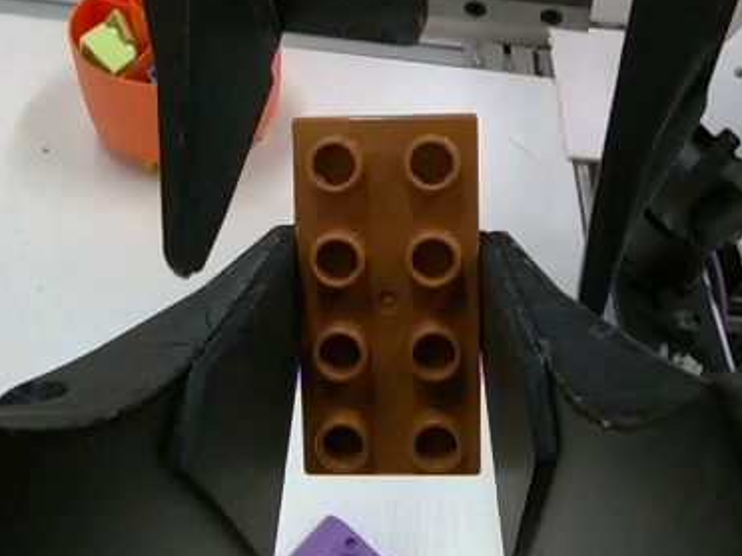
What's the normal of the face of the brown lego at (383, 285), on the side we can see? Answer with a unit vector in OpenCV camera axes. x=-0.07, y=0.14, z=-0.99
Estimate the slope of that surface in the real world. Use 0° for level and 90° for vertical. 45 deg.
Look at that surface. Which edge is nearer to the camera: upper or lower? The upper edge.
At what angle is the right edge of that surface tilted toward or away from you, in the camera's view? 3 deg toward me.
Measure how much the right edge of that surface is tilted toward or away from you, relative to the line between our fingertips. 0 deg.
